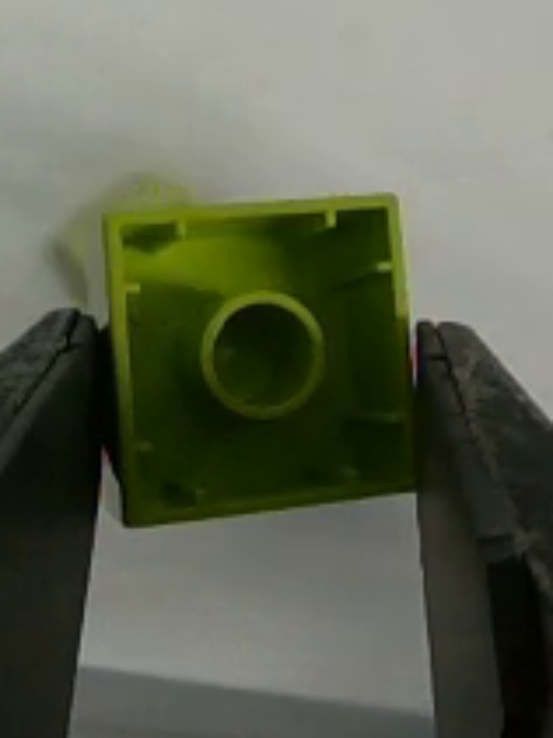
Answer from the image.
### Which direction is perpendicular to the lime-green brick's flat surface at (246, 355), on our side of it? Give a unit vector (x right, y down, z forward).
(0.11, -0.05, -0.99)

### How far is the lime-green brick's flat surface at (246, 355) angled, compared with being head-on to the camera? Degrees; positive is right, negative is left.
5

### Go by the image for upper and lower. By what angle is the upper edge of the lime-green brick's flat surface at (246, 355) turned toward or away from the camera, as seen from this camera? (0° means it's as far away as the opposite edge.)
Away by 4°

